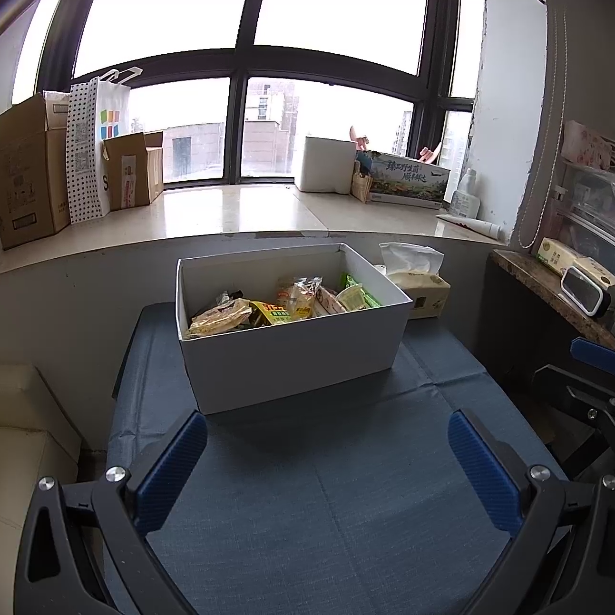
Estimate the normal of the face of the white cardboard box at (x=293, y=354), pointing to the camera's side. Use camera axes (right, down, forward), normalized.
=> x=0.37, y=0.53, z=-0.77
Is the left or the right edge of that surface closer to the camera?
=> left
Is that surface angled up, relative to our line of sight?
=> no
